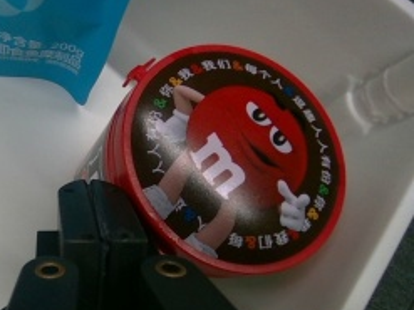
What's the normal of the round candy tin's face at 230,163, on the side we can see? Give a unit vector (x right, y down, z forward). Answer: [0.38, -0.28, -0.88]
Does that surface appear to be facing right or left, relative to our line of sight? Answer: Right.
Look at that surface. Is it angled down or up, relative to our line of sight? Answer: Up.
